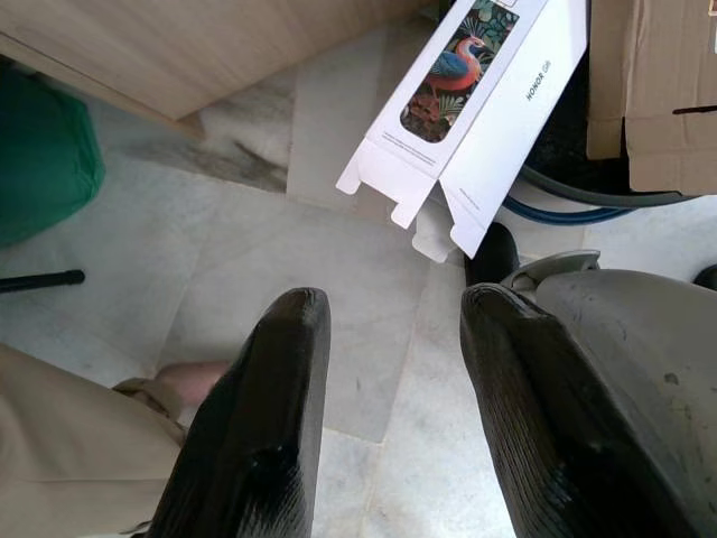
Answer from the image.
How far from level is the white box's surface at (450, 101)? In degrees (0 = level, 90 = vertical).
20°
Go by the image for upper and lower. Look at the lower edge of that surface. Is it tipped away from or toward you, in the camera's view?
toward me
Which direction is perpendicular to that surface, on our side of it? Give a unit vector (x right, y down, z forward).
[0.04, -0.19, -0.98]
